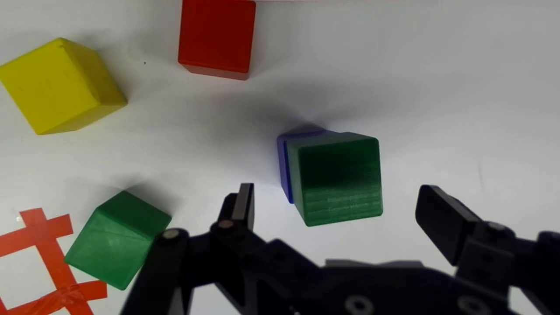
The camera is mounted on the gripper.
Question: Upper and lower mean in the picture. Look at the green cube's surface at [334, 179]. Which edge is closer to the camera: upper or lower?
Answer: the upper edge

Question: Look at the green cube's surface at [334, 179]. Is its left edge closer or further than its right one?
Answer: closer

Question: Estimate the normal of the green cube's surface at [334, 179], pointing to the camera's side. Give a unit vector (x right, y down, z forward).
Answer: x=0.11, y=0.14, z=-0.98

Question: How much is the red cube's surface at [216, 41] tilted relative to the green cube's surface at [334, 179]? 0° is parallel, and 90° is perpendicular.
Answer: 2°

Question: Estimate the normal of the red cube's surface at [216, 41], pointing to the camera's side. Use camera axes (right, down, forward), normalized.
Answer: x=0.13, y=0.16, z=-0.98

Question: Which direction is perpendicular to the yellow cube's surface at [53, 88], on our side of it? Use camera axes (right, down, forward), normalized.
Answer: x=0.12, y=0.16, z=-0.98

